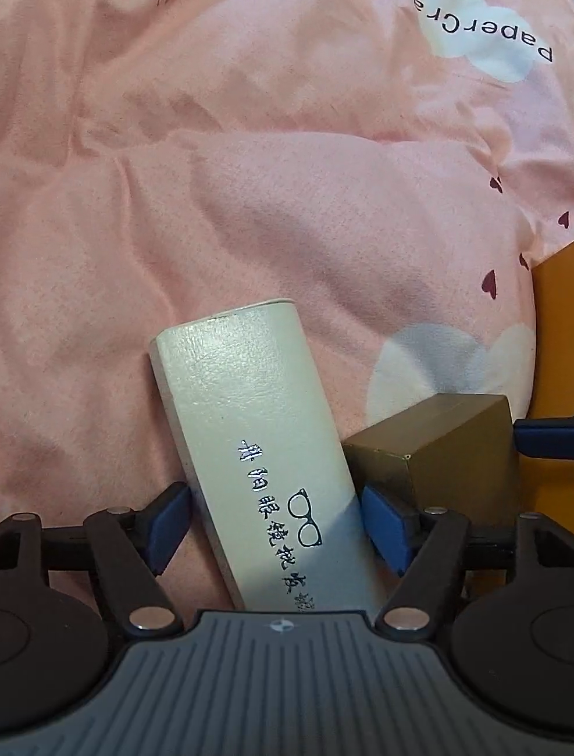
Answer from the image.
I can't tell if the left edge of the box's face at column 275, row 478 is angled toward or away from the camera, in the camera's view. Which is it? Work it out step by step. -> Normal (right, down, forward): (0.29, -0.15, -0.95)
Result: toward the camera
